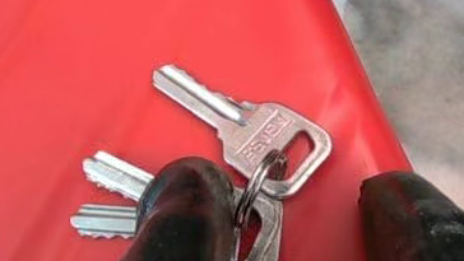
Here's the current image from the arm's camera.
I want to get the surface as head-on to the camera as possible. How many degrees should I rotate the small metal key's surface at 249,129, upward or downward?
turn it down by 37°
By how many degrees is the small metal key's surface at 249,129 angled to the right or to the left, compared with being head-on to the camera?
left by 12°
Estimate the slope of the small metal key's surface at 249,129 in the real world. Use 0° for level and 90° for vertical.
12°
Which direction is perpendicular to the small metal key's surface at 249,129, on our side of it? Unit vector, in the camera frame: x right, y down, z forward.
[-0.19, -0.59, -0.79]
